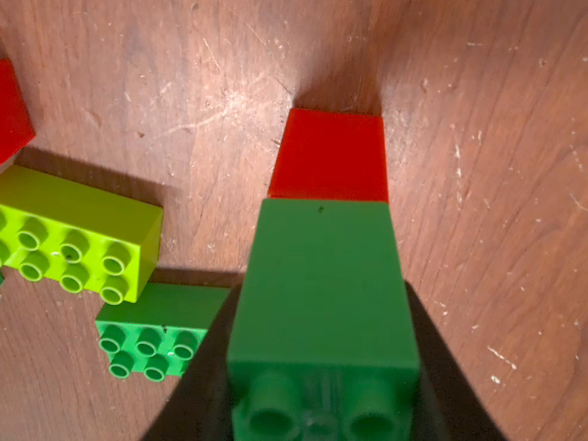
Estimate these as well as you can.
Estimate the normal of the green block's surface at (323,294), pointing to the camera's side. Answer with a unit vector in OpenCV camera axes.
(-0.01, -0.73, -0.68)

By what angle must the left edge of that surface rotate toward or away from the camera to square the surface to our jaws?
Turn it away from the camera by 2°.

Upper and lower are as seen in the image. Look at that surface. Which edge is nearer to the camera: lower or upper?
Lower.

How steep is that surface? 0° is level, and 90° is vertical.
89°.

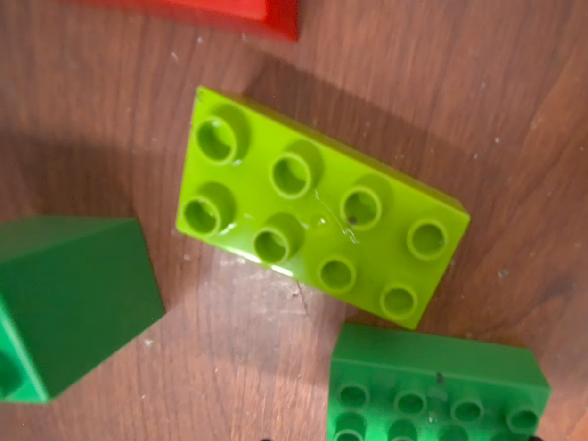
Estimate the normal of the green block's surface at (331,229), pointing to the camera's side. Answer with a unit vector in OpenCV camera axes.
(-0.33, 0.23, -0.92)

